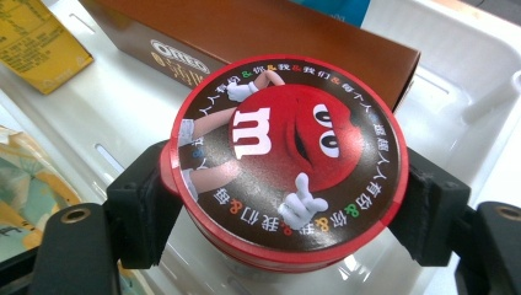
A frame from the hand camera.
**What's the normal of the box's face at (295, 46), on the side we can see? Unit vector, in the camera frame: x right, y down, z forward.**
x=-0.06, y=-0.37, z=-0.93

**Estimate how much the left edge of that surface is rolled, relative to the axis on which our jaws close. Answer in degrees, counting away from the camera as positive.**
4

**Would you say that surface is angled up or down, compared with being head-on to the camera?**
up

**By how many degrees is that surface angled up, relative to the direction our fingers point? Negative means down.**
39

